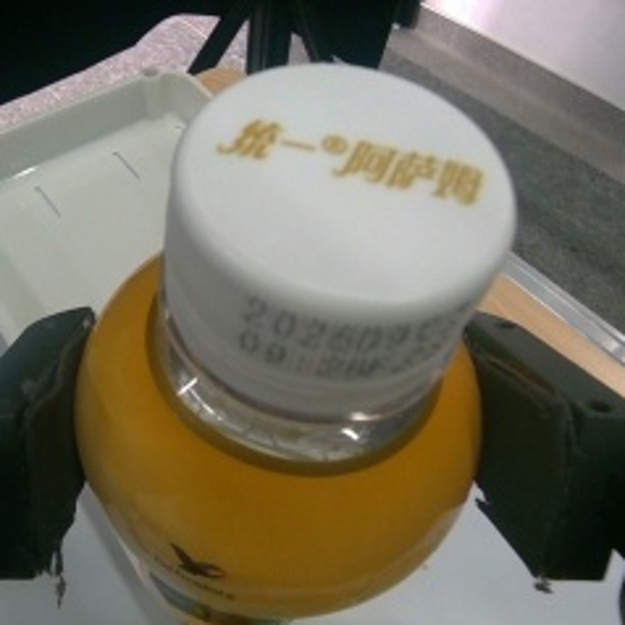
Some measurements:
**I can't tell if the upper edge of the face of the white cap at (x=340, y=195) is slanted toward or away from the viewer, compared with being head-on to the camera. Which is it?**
away

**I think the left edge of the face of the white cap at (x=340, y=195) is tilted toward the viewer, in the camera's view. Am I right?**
yes

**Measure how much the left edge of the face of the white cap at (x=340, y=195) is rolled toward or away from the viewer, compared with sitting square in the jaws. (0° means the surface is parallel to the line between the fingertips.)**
toward by 3°

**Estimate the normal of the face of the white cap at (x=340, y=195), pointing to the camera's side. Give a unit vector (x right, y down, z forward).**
x=0.19, y=-0.51, z=-0.84

